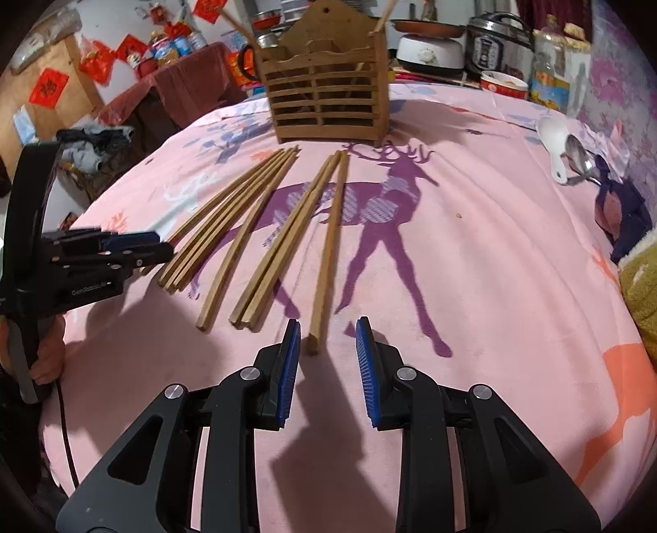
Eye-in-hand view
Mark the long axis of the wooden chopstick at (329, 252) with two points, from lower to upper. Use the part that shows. (313, 354) and (345, 151)
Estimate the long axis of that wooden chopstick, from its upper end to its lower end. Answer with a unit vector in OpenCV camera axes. (-0.12, 0.79, -0.60)
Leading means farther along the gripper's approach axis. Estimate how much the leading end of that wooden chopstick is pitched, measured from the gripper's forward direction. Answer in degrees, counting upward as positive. 37
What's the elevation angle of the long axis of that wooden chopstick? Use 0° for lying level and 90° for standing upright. 0°
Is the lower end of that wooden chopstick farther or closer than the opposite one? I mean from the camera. closer
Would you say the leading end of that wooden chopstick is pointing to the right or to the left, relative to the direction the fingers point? right
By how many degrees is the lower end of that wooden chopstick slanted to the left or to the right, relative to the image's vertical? 9° left
